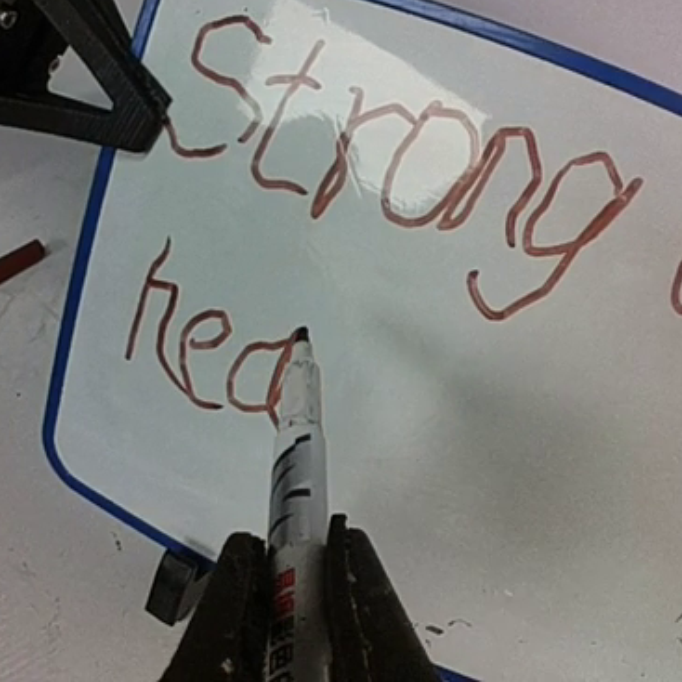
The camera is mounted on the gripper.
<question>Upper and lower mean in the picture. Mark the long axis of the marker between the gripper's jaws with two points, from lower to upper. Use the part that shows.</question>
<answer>(294, 681) and (303, 327)</answer>
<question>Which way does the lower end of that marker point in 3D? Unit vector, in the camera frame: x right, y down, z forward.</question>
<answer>x=0.04, y=0.53, z=-0.85</answer>
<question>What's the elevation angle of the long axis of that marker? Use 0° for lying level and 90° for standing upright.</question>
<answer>21°</answer>
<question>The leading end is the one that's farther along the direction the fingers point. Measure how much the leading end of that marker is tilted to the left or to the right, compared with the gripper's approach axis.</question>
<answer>to the right by 2°</answer>
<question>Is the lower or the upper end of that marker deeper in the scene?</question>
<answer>the upper end</answer>
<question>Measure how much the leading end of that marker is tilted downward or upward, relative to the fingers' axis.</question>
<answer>downward by 4°</answer>
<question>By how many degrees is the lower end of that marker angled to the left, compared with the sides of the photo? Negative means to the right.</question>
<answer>1</answer>
